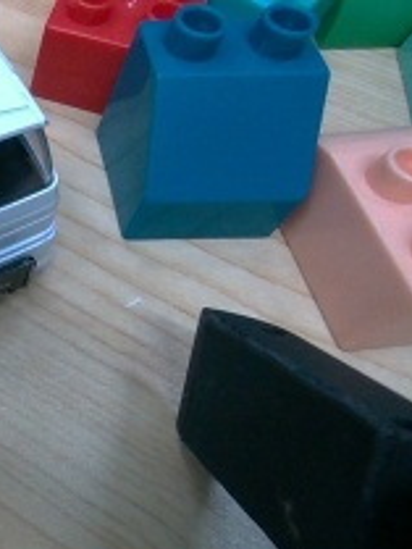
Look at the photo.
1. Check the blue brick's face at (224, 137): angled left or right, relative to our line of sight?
right
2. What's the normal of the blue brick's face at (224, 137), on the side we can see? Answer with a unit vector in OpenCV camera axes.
[0.44, 0.24, -0.86]
